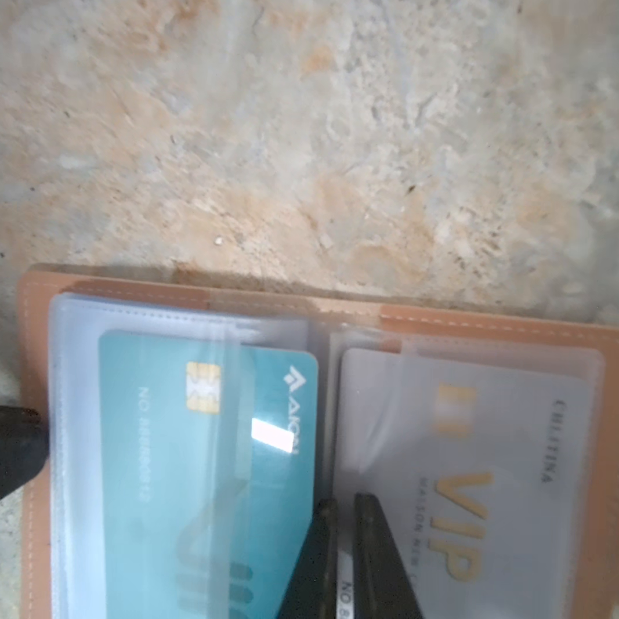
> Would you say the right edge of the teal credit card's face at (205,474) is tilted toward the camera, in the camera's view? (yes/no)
yes
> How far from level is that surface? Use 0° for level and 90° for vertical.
1°
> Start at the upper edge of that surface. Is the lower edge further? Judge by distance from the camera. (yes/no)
yes
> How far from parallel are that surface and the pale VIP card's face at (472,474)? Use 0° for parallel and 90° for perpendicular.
1°
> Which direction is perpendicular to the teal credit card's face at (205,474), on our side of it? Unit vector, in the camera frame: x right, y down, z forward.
[-0.24, 0.16, -0.96]
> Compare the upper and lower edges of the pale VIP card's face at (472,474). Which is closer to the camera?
the upper edge
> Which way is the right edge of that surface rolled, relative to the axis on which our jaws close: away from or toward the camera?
toward the camera
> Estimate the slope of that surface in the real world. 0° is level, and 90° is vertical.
0°
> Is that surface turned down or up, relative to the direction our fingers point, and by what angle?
20° up
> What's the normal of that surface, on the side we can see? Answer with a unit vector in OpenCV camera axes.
[-0.25, 0.15, -0.96]
